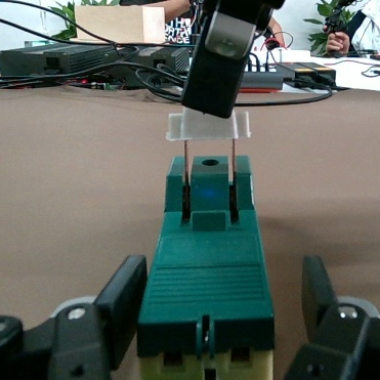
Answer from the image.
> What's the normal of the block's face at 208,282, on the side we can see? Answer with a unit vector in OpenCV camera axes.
(-0.05, -0.90, -0.44)
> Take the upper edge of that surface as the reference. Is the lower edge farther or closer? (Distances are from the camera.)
Closer
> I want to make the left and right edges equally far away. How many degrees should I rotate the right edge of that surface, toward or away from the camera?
Turn it 4° away from the camera
